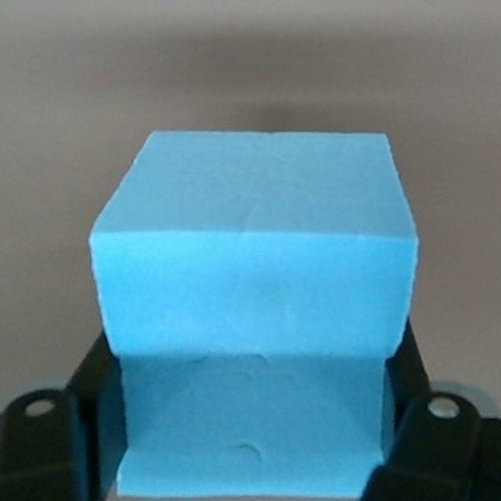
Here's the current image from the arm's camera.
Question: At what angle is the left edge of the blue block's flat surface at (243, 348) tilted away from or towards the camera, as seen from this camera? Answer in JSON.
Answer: {"direction": "away", "degrees": 3}

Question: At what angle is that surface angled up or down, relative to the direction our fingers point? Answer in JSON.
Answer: {"direction": "down", "degrees": 10}

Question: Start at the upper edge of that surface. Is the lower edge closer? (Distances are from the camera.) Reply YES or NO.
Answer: NO

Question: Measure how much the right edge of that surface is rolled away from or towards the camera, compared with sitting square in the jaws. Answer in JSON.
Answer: {"direction": "away", "degrees": 1}

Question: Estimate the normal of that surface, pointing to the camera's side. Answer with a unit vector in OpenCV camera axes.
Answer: (-0.04, 0.48, -0.88)

